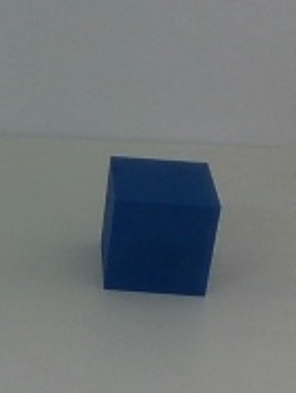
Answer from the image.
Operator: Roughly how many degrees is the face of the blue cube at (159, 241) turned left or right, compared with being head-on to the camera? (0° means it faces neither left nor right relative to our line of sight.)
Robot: Right by 4°.
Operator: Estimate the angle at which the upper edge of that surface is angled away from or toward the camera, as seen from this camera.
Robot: Toward by 29°.
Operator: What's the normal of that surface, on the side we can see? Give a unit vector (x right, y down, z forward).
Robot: [0.05, 0.44, -0.90]
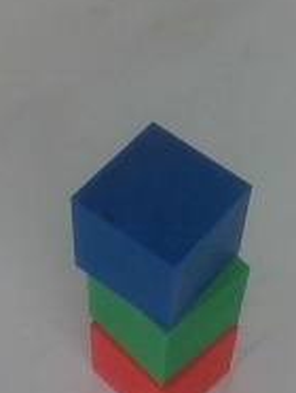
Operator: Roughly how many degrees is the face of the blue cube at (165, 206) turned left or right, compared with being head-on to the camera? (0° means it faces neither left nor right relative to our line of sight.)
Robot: 0°.
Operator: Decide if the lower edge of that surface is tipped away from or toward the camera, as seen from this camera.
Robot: Toward.
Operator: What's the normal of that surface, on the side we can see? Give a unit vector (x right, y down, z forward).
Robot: [-0.01, -0.50, -0.86]
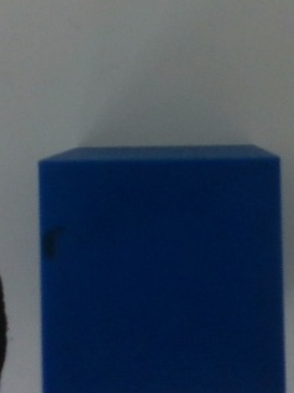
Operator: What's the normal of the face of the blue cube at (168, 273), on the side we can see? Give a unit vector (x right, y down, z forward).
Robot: [-0.03, 0.10, -0.99]
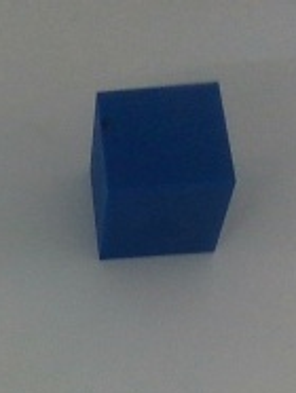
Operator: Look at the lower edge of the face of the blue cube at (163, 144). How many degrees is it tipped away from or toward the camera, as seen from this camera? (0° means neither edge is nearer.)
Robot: Toward by 41°.
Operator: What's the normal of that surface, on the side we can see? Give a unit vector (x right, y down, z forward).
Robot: [0.08, -0.61, -0.79]
